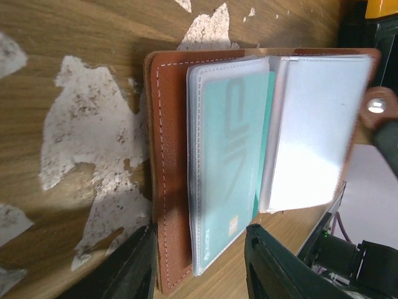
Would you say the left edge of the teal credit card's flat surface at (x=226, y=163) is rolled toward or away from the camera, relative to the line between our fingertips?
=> toward the camera
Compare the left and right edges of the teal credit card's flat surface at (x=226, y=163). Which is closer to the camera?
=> the left edge
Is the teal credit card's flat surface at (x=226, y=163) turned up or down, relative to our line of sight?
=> down
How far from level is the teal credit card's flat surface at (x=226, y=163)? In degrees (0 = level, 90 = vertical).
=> 0°
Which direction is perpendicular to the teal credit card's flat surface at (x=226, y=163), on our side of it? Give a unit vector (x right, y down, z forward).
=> (0.77, 0.24, -0.59)
